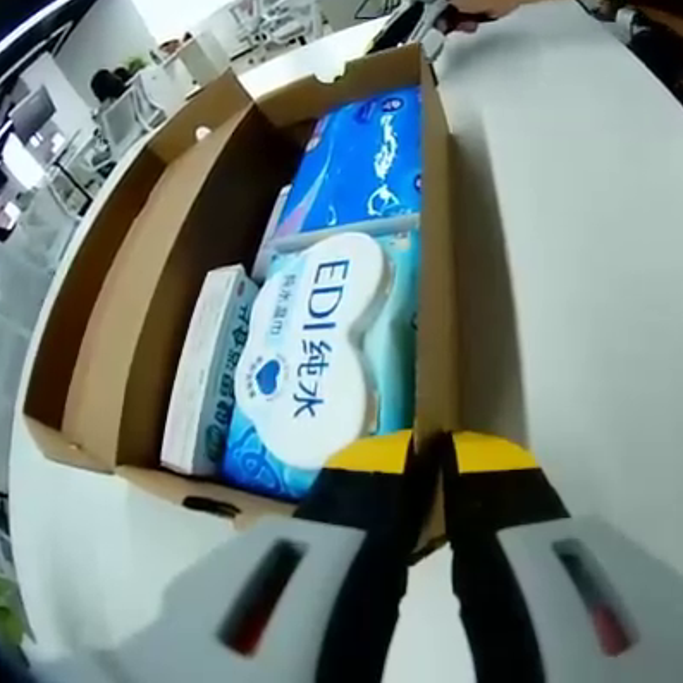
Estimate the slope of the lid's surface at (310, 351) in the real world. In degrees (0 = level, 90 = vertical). 1°
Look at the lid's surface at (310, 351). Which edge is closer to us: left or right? the right edge
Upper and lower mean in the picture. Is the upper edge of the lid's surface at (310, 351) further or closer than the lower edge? further
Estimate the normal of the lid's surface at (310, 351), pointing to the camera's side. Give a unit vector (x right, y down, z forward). [-0.47, -0.37, -0.80]
